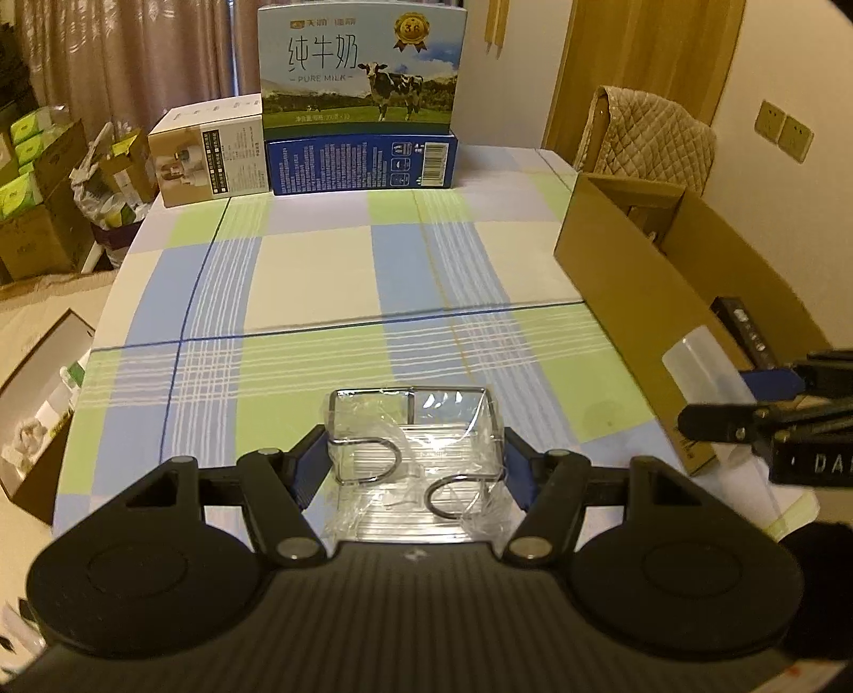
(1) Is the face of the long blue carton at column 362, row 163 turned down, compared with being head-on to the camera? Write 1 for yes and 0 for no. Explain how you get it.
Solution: Normal (right, down, forward): (0.19, 0.76, -0.62)
Result: 1
